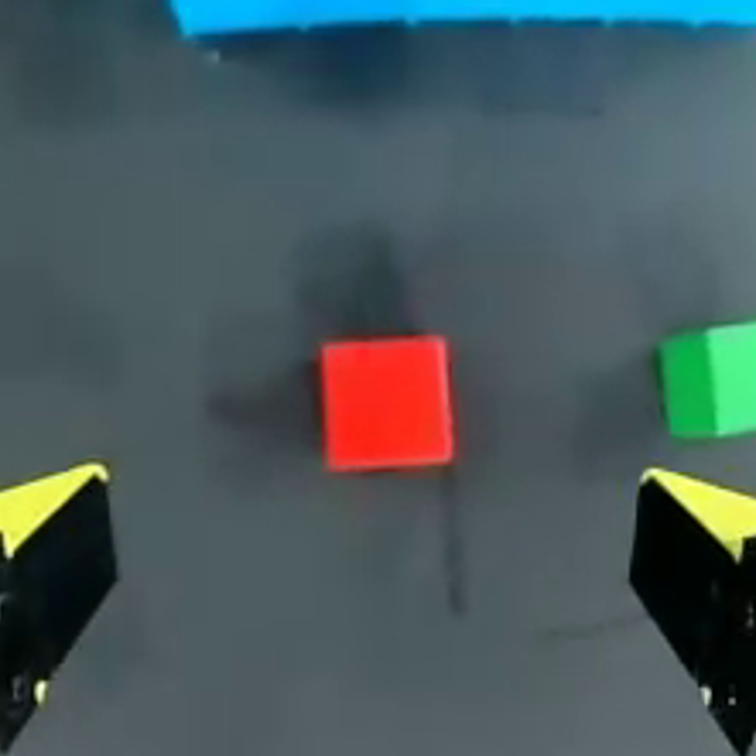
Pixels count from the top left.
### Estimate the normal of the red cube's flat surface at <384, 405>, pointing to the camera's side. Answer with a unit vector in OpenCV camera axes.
(0.06, -0.03, -1.00)

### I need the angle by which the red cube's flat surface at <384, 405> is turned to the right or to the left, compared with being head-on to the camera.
To the right by 4 deg

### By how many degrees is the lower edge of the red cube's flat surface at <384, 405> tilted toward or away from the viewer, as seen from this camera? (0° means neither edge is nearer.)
0 deg

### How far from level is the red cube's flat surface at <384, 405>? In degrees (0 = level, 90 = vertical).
2 deg

